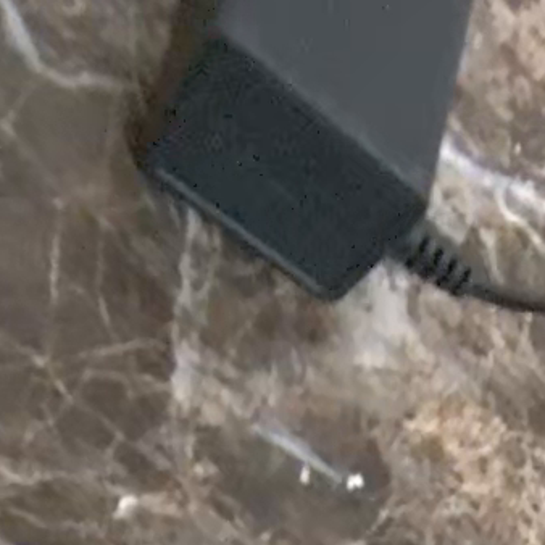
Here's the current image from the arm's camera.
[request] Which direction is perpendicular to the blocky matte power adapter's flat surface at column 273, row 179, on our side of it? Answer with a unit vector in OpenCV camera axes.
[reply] (-0.26, 0.69, -0.67)
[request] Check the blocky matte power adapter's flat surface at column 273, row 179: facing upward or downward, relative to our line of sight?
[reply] down
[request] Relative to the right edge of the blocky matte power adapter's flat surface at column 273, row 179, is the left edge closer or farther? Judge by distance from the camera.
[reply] farther
